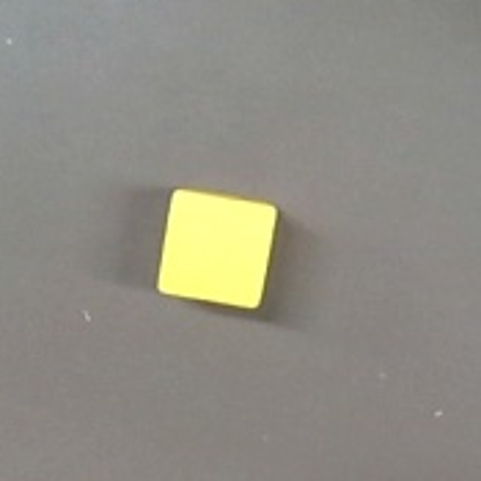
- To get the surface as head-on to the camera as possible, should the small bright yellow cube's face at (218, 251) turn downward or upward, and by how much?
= turn it 2 degrees up
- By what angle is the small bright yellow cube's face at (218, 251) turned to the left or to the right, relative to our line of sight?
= 2 degrees left
